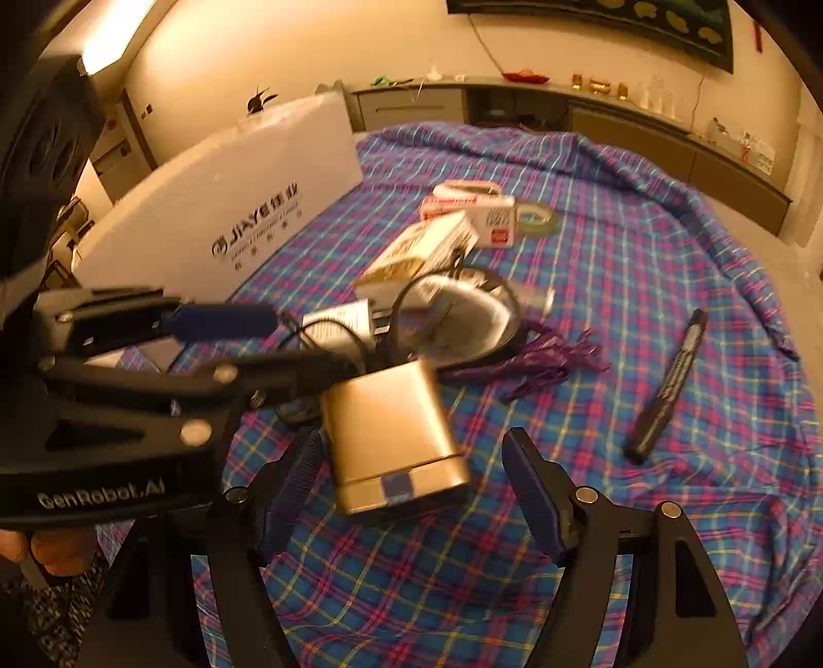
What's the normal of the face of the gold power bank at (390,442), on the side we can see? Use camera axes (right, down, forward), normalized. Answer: [-0.14, -0.60, -0.79]
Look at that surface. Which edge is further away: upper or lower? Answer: upper
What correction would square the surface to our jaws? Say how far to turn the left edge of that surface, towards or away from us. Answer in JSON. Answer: {"turn": "towards", "degrees": 9}
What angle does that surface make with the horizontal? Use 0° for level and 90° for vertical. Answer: 1°
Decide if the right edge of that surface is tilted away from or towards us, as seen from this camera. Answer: towards
